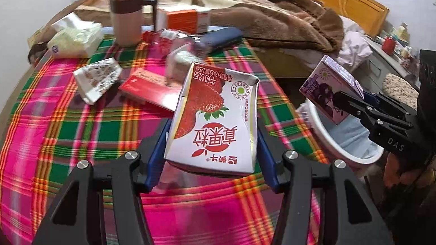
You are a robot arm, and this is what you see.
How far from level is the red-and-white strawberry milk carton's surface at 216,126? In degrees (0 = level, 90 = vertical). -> 13°.
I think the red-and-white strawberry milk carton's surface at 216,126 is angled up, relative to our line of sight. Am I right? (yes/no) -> Yes.
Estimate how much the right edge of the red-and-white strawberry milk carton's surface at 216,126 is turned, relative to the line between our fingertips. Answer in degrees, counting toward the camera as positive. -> -5
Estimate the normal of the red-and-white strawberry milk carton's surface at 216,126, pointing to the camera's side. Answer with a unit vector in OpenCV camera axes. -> x=0.13, y=-0.38, z=-0.92
